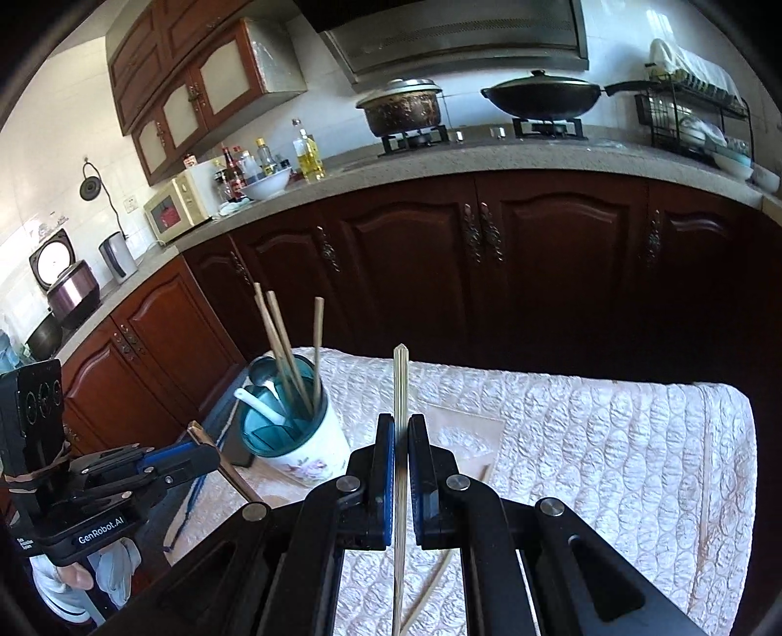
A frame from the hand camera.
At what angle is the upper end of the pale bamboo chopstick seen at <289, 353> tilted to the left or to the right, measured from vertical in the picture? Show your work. Ends: upper <269, 290>; lower <311, 415>
Result: Left by 18°.
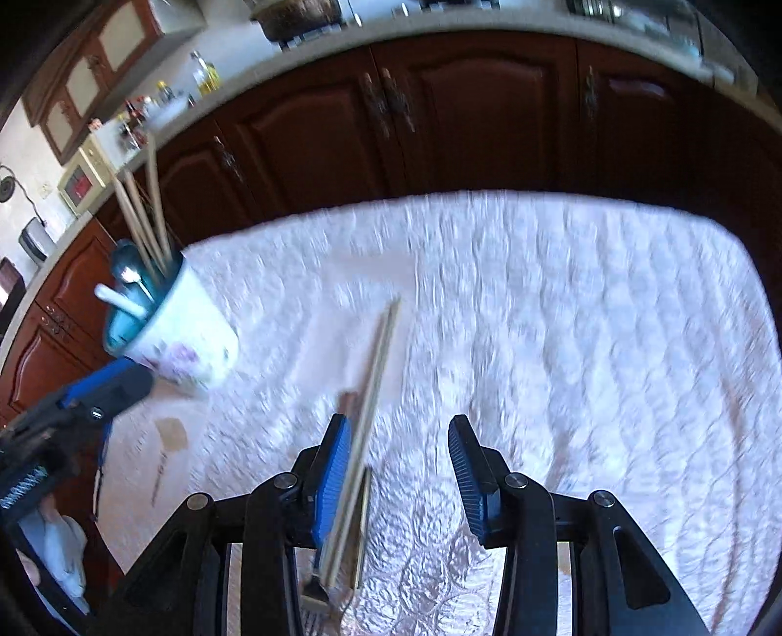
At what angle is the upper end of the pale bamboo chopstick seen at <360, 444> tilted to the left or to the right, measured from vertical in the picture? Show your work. Ends: upper <394, 297>; lower <328, 589>
Result: Right by 13°.
